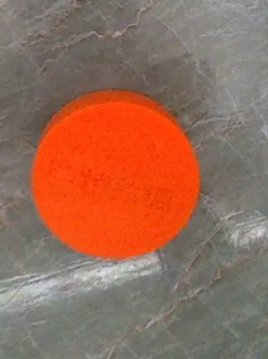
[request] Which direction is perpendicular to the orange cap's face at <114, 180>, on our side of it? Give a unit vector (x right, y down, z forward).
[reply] x=0.08, y=0.36, z=-0.93
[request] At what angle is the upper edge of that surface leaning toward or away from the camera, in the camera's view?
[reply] 21 deg toward the camera
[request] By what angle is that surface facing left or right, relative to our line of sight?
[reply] 3 deg right
